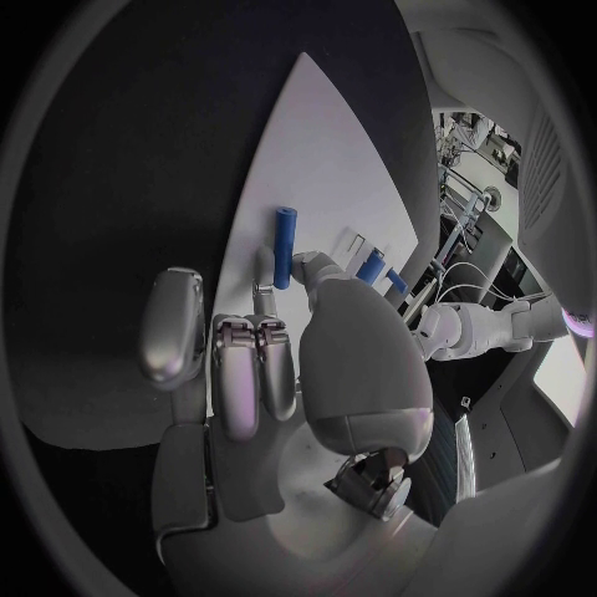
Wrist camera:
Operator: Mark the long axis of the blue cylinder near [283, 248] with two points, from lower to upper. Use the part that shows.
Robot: [280, 289] and [287, 207]
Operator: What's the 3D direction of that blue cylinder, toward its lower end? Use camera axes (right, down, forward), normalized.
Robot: (-0.13, 0.78, 0.62)
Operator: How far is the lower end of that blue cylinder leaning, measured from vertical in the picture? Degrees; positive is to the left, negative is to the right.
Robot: 4
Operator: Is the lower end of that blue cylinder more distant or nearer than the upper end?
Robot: More distant.
